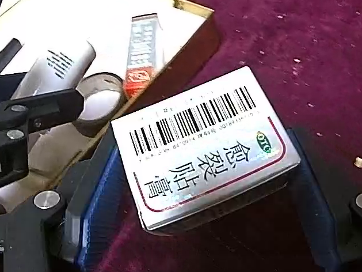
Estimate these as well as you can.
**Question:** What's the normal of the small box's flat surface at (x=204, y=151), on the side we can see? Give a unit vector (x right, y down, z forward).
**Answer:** x=-0.14, y=-0.30, z=-0.94

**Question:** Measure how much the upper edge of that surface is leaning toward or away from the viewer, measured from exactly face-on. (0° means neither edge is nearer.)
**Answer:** away by 15 deg

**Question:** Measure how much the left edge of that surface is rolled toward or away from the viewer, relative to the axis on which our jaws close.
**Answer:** away by 5 deg

